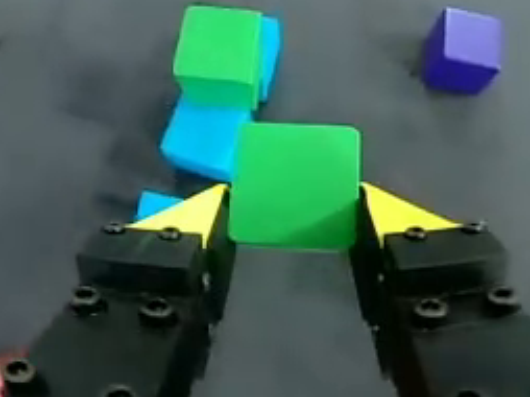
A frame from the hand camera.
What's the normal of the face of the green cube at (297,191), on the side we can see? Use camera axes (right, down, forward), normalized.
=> x=-0.06, y=-0.10, z=-0.99
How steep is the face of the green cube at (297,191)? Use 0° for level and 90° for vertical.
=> 3 deg
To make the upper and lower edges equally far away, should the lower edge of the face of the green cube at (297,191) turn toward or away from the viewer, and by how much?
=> turn it away from the viewer by 7 deg
